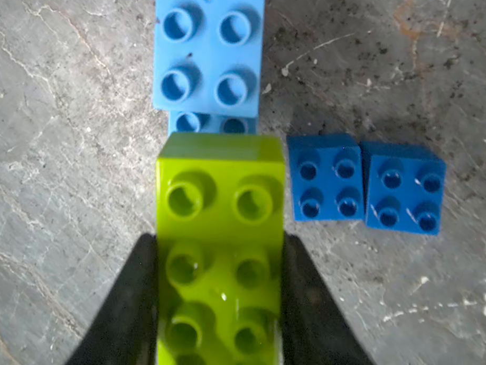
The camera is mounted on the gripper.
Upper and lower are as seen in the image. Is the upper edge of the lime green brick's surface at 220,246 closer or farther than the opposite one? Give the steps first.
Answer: Normal (right, down, forward): (0.07, 0.37, -0.93)
Result: closer
